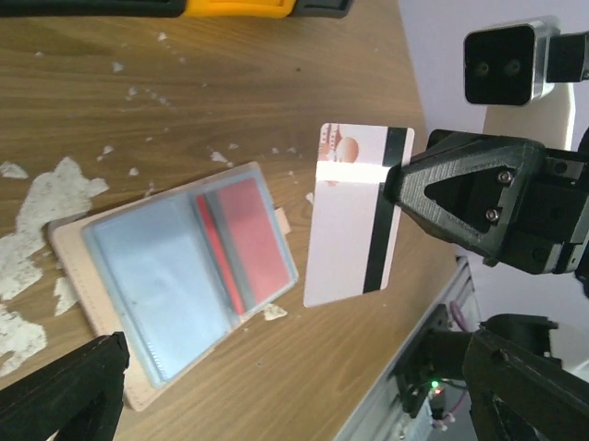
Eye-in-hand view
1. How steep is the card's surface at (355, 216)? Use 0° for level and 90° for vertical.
31°.
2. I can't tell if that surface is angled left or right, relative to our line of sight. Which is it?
Right.
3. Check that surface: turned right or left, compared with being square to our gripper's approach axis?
Right.
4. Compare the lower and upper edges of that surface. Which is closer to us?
The upper edge.
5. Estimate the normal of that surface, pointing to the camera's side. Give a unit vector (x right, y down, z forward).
x=0.51, y=0.26, z=-0.82
